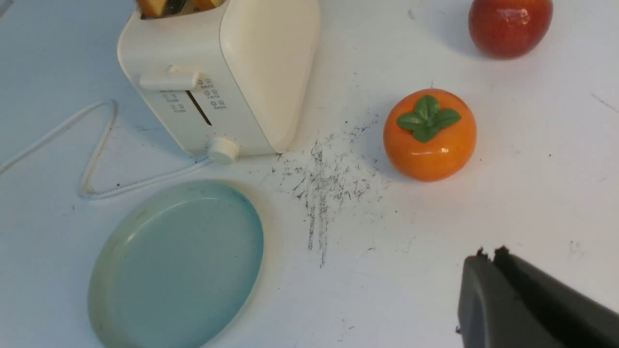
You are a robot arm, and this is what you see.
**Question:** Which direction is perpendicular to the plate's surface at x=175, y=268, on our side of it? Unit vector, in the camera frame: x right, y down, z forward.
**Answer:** [-0.32, -0.55, -0.77]

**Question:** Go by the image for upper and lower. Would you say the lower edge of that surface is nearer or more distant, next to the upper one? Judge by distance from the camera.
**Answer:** nearer

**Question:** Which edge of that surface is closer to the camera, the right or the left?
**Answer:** right

